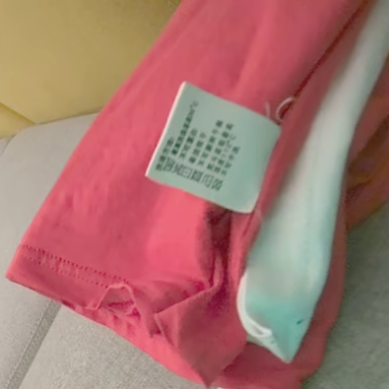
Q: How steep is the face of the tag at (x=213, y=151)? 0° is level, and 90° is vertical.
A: 72 degrees
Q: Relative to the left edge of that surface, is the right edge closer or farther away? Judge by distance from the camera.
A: Farther away
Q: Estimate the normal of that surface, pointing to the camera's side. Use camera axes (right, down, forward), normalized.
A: [0.24, 0.02, -0.97]
